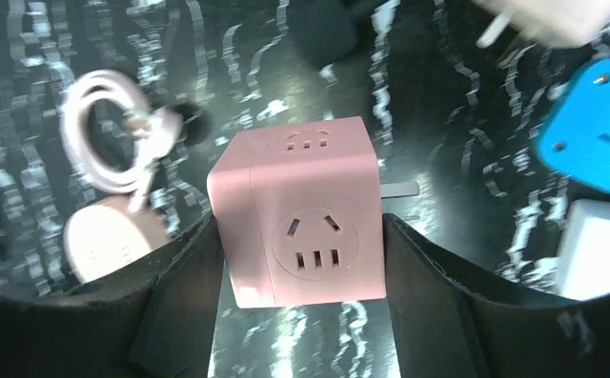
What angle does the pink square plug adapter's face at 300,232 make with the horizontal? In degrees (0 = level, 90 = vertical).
16°
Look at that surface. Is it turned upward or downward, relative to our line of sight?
downward
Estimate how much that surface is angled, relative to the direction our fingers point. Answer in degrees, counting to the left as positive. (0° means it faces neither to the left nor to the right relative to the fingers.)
4
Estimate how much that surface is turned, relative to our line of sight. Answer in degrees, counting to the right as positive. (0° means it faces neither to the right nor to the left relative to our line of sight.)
-5
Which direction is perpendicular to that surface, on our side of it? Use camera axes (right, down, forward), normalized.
(-0.07, 0.36, -0.93)
